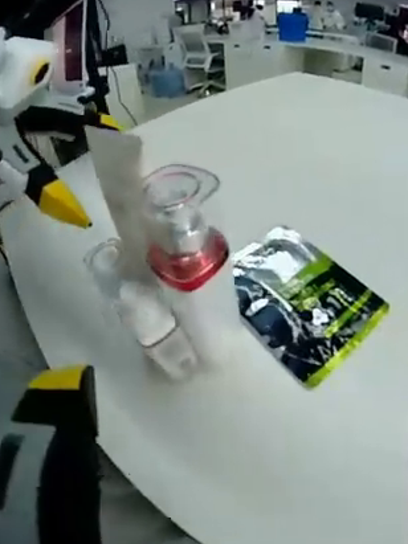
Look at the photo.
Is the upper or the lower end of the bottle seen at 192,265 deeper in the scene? lower
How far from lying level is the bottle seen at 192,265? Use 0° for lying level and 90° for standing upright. 81°
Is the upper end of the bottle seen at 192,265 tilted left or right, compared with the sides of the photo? left
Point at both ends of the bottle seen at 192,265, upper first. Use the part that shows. 170,165 and 220,364
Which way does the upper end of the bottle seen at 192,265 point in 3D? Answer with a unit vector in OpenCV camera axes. x=-0.16, y=-0.73, z=-0.67
